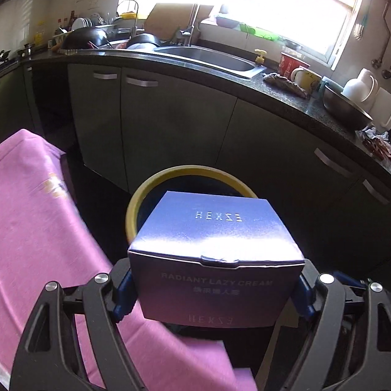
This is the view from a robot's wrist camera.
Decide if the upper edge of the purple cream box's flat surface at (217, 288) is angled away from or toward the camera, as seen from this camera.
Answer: toward the camera
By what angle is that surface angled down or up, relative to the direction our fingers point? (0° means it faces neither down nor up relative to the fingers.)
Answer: down by 3 degrees
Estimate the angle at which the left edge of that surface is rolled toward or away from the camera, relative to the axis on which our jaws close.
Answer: away from the camera by 2 degrees
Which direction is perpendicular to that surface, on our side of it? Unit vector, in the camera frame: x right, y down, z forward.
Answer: (-0.12, 0.34, -0.93)
